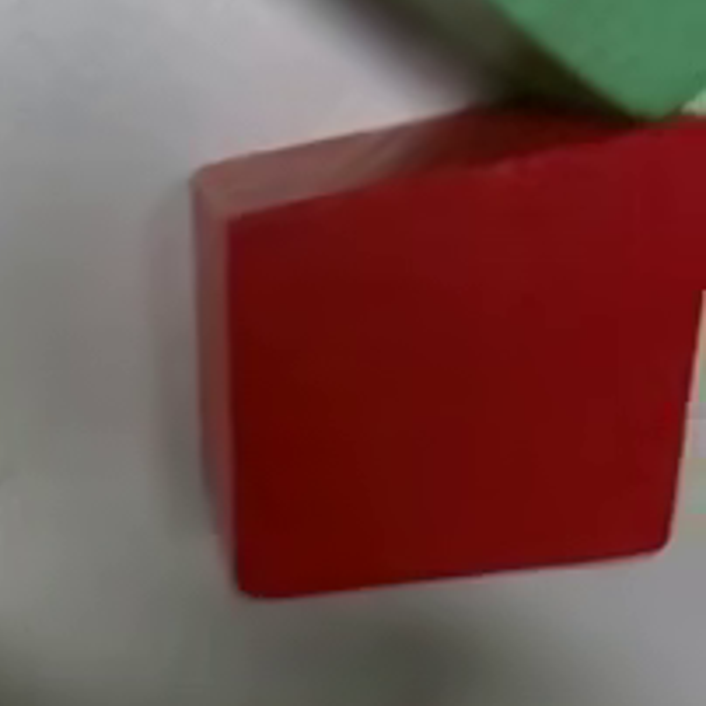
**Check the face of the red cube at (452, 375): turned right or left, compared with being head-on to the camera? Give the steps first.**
Normal (right, down, forward): (0.16, 0.22, -0.96)
Result: Right

